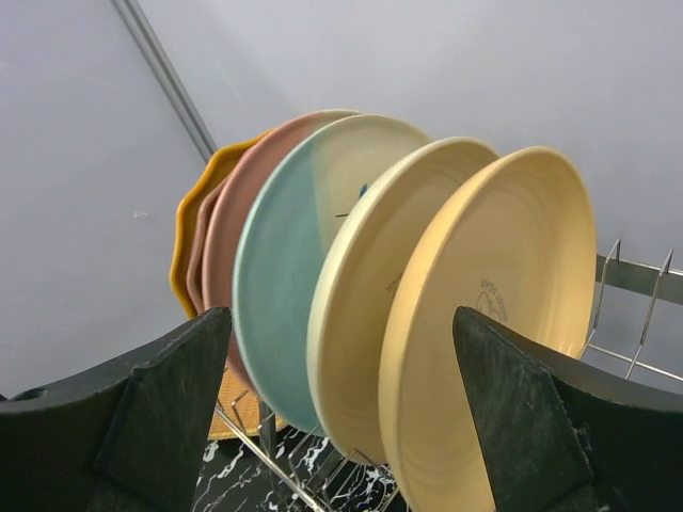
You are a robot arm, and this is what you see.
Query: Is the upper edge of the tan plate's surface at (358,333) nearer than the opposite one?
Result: yes
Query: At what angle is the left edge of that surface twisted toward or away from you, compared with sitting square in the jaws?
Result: 45° toward me
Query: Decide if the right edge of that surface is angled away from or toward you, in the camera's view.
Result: away from me
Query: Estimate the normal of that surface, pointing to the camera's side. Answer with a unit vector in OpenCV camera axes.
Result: (0.70, 0.17, -0.69)
